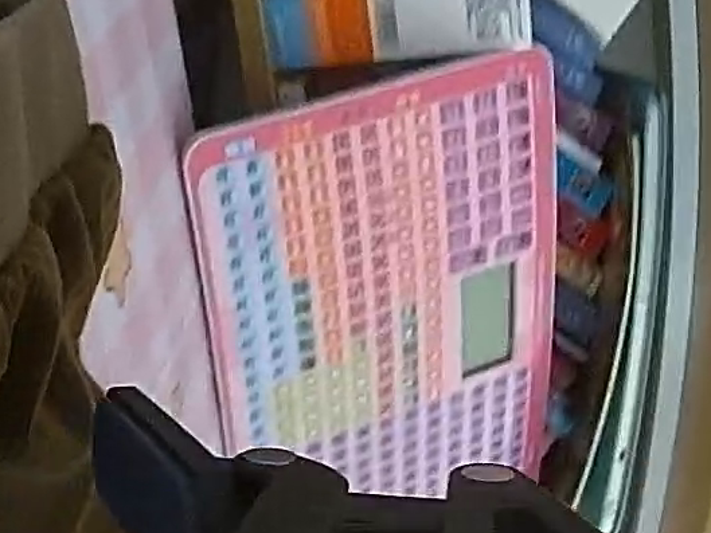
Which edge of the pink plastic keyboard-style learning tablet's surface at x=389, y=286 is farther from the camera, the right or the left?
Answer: The right edge
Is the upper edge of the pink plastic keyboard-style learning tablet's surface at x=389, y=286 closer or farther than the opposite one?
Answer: Closer
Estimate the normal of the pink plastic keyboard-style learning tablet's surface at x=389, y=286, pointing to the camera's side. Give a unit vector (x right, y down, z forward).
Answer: x=0.41, y=0.43, z=-0.80
